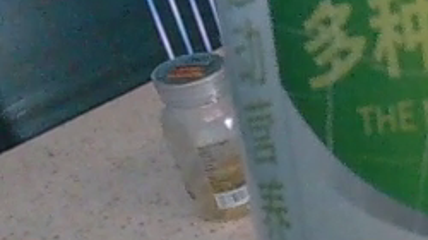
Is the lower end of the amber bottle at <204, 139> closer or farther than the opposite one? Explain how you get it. Ends: lower <223, 221>; upper <184, 56>
Axis, upper to lower (right, down, forward): (0.18, 0.92, 0.36)
Result: farther
